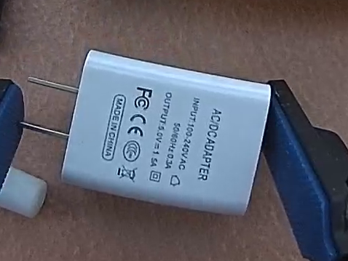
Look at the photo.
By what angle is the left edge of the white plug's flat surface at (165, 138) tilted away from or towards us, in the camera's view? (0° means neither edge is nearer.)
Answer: Towards by 2 degrees.
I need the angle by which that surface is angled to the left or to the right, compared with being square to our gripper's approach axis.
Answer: Left by 2 degrees.
